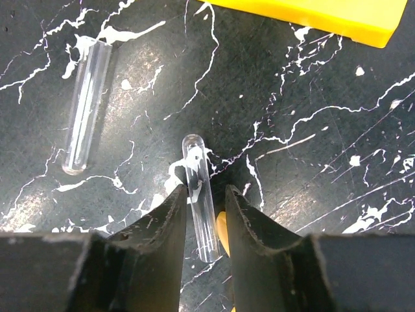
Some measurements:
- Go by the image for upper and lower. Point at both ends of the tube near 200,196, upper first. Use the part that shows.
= 191,134 and 210,262
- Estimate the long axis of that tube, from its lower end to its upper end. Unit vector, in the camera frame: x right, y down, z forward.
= x=-0.13, y=-0.97, z=-0.22
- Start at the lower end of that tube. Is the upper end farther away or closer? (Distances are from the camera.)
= closer
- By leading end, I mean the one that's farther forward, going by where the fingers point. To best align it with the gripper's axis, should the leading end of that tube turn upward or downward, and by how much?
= turn it 54 degrees downward
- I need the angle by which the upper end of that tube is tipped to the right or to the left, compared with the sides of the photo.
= 9 degrees to the left
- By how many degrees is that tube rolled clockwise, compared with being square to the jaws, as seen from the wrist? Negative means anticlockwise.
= -9
